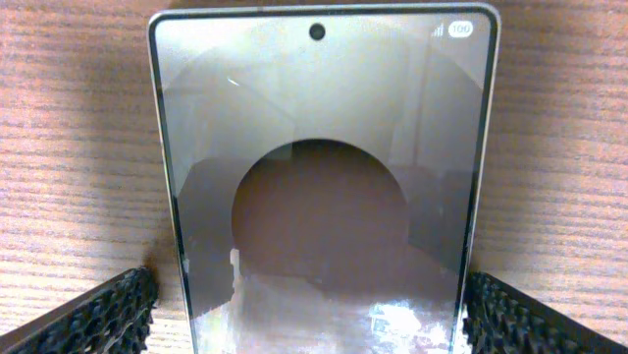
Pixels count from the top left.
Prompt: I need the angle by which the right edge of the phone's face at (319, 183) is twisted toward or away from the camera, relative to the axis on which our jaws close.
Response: toward by 2°

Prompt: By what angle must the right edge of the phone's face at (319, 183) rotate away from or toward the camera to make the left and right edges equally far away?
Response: turn it away from the camera by 1°

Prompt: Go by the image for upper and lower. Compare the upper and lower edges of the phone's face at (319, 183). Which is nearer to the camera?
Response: upper

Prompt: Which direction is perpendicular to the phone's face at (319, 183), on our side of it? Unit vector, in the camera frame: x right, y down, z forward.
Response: (-0.03, 0.29, -0.96)

